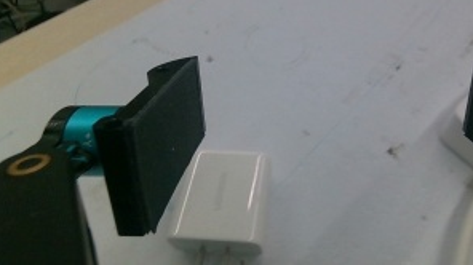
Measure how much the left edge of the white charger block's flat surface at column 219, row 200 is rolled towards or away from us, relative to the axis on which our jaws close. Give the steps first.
Normal (right, down, forward): x=-0.15, y=-0.51, z=-0.85
Line between the fingertips: x=0.98, y=0.02, z=-0.19
Result: 0 degrees

